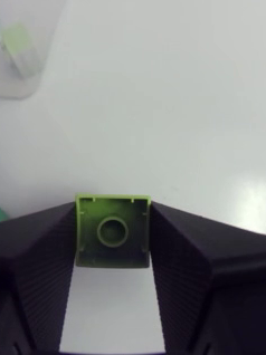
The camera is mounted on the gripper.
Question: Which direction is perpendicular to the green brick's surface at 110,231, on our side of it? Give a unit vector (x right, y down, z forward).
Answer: x=0.06, y=0.08, z=-0.99

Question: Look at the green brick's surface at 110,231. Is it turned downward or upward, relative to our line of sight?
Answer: Down

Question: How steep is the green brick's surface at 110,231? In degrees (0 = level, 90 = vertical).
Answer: 14 degrees

